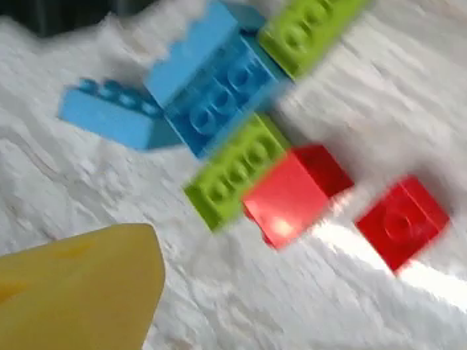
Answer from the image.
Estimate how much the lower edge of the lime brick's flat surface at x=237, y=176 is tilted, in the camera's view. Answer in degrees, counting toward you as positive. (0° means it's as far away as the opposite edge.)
-14

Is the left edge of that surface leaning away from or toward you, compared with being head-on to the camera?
Away.

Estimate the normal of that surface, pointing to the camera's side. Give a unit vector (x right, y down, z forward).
(-0.56, 0.19, -0.81)

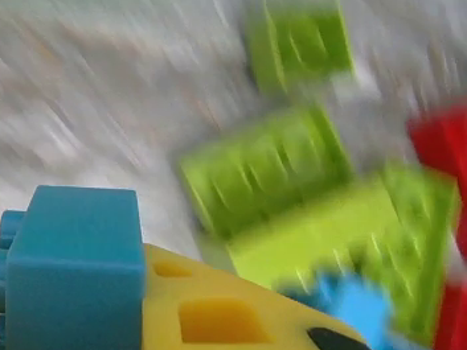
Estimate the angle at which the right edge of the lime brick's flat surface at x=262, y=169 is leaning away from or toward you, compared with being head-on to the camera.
Away by 29°.

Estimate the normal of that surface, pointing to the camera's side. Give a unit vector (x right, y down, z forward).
(0.44, 0.02, -0.90)

